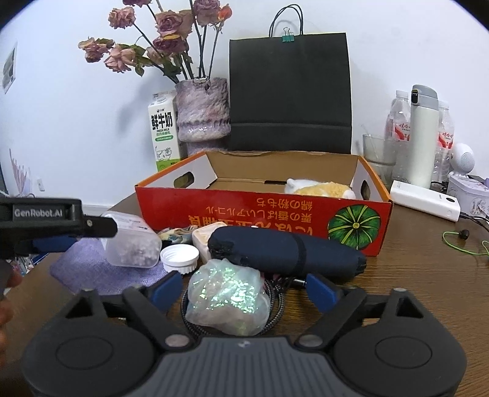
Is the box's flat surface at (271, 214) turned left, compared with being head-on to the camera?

yep

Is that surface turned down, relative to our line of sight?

yep

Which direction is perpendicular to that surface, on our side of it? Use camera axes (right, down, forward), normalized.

x=-0.30, y=0.41, z=-0.86

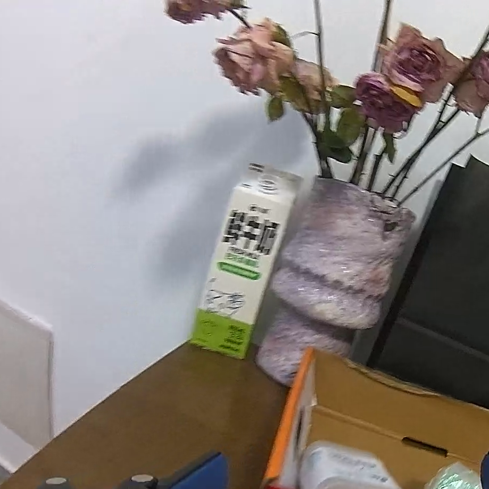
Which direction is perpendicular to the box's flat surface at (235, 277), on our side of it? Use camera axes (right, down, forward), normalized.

x=-0.15, y=0.10, z=-0.98

